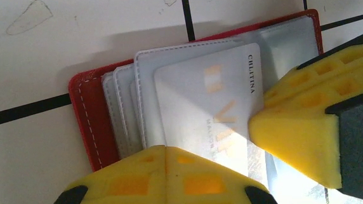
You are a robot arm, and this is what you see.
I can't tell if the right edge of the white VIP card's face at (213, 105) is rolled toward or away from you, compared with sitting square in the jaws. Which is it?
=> Away from me
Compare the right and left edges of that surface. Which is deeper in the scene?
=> The right edge
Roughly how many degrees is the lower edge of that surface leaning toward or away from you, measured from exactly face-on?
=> Away from me by 14 degrees
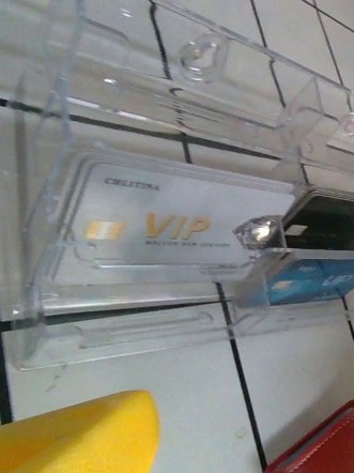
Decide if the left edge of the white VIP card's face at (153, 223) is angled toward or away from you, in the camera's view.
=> Toward me
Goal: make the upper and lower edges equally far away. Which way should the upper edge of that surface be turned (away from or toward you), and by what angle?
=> Turn it away from me by 43 degrees
